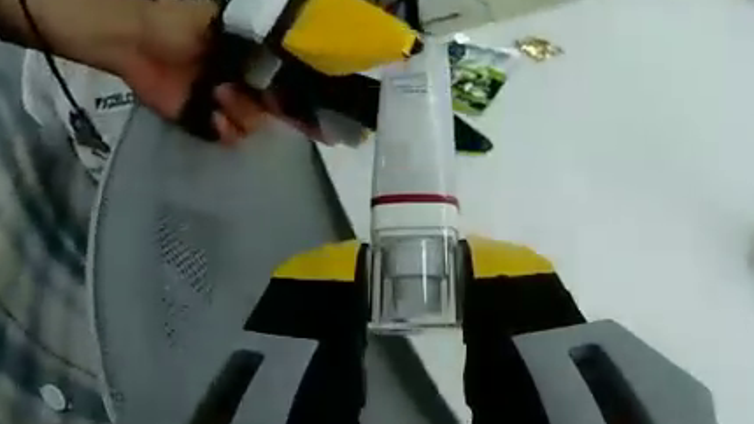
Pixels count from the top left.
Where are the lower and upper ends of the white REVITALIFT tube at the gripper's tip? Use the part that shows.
<412, 333> and <417, 39>
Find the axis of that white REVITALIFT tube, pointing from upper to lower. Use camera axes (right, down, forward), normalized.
x=-0.06, y=0.95, z=-0.30
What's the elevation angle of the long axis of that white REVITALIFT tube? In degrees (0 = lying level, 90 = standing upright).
17°
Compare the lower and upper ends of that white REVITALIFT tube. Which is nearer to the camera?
Lower
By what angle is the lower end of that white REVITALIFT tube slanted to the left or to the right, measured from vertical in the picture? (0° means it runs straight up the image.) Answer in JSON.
{"direction": "left", "degrees": 1}
